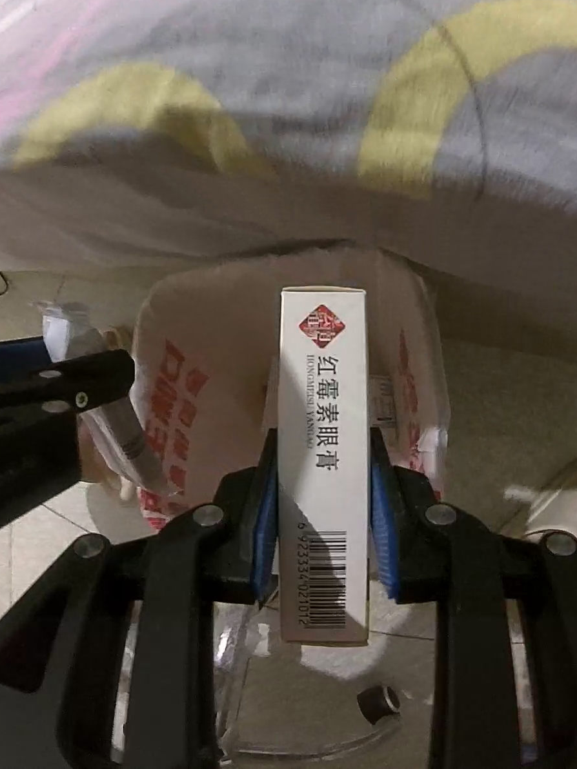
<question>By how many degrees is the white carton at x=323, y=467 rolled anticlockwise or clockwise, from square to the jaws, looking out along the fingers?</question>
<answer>0°.</answer>
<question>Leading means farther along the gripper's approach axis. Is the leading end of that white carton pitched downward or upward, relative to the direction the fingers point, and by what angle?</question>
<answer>Up by 61°.</answer>
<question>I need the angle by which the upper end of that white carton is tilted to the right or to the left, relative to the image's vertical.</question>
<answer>0°.</answer>
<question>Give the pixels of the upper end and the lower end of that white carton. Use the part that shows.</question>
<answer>x=323, y=287 and x=323, y=644</answer>
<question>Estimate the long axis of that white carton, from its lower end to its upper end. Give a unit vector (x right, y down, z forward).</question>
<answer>[0.02, -0.99, 0.15]</answer>
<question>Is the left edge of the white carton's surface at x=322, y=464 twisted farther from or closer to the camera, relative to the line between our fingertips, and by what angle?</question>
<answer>0°.</answer>
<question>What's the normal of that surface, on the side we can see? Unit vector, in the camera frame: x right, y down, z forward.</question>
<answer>[-0.09, -0.15, -0.98]</answer>
